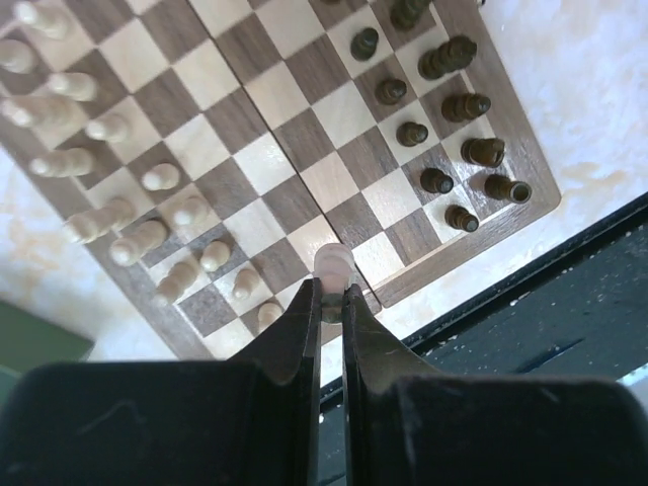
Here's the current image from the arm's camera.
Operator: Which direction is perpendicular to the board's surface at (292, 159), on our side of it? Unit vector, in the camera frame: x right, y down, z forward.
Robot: (0.05, 0.26, -0.96)
